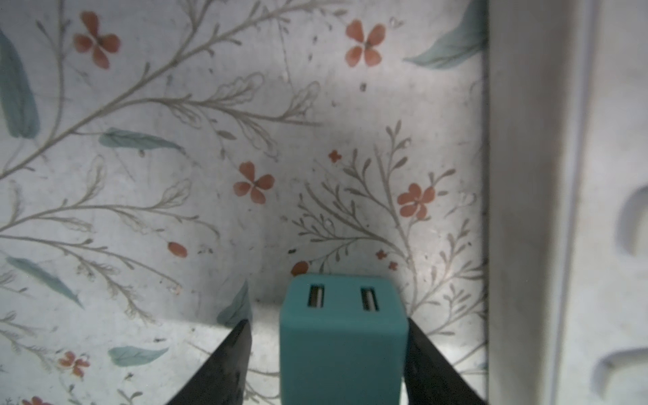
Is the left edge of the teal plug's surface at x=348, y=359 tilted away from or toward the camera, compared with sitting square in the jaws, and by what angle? 3 degrees away from the camera
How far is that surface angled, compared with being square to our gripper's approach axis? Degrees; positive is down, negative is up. -14
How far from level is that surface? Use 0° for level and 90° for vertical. 5 degrees
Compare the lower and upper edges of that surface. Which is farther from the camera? The lower edge
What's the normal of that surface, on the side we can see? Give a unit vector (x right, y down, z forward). (-0.05, 0.22, -0.97)
